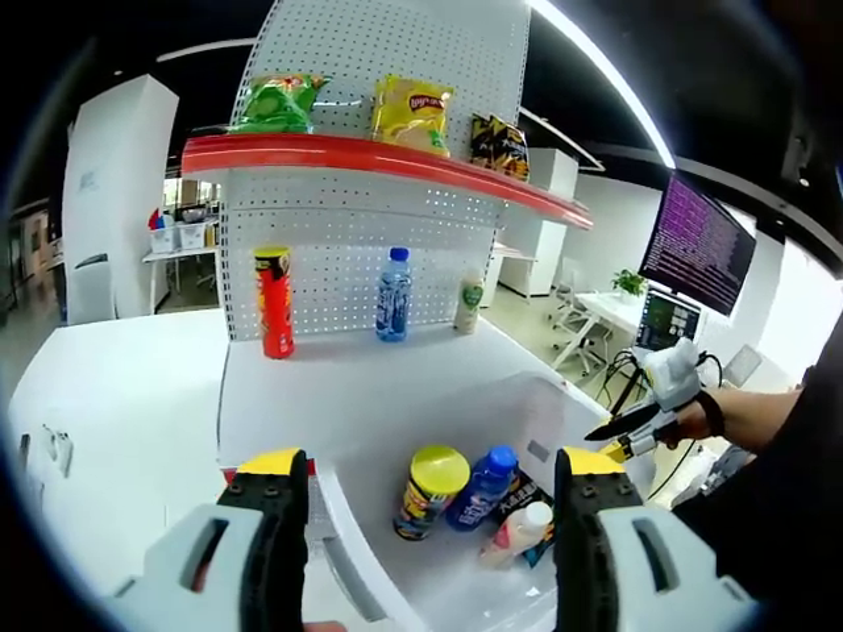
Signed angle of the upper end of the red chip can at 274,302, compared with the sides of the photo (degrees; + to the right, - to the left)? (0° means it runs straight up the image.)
-5
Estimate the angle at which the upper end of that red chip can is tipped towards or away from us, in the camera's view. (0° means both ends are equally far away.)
22° towards.
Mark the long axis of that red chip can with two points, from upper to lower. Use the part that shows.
271,246 and 281,358
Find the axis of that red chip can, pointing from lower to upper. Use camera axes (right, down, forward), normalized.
x=0.11, y=-0.91, z=-0.40
